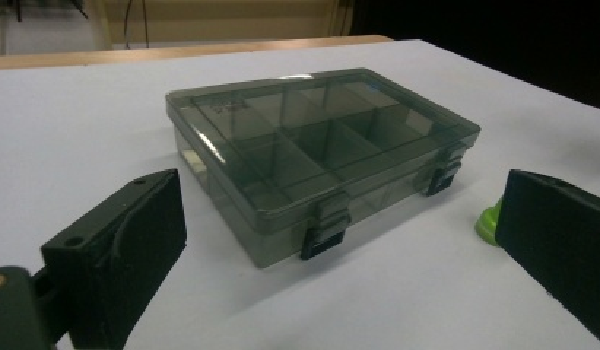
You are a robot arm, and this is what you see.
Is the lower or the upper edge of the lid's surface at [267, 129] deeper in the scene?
The upper edge
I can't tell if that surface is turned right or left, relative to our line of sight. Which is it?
Right
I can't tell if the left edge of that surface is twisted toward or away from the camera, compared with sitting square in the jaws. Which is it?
Toward the camera
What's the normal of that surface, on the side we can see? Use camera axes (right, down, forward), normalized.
x=0.14, y=-0.80, z=-0.58
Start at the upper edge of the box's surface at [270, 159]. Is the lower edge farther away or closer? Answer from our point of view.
Closer
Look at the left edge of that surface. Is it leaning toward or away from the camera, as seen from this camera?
Toward the camera
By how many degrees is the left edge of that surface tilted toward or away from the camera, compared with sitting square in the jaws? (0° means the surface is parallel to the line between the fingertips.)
9° toward the camera
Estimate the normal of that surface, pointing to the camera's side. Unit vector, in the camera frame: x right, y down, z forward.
x=0.15, y=-0.80, z=-0.58
